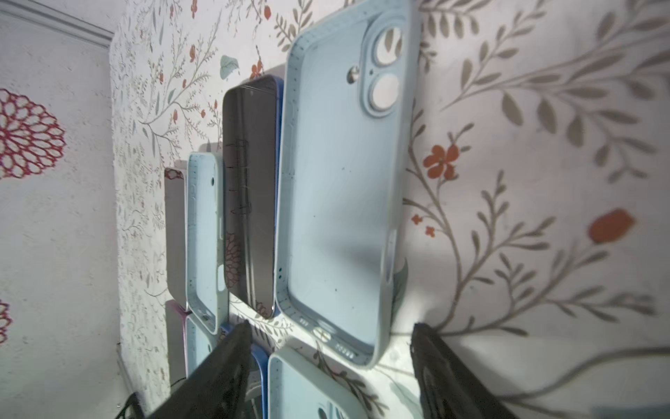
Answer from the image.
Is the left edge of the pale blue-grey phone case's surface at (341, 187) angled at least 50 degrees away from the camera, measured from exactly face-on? No.
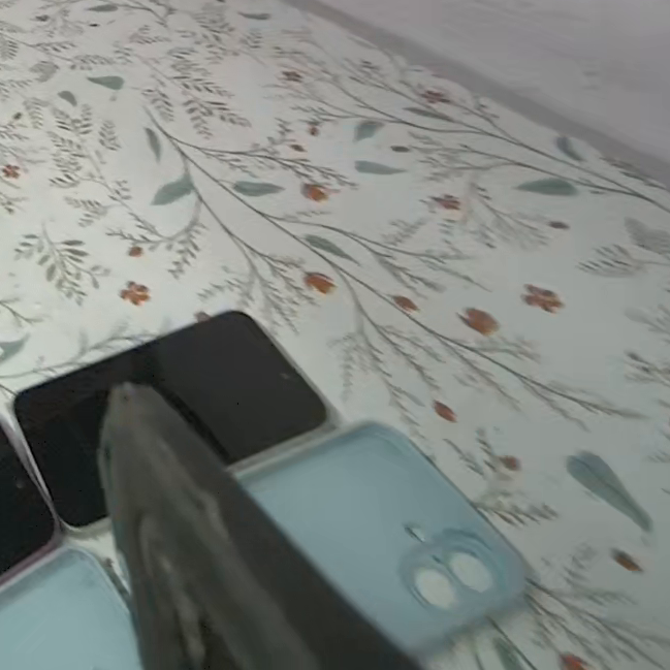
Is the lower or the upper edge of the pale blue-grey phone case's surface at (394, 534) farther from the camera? Upper.
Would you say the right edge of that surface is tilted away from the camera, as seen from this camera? Yes.
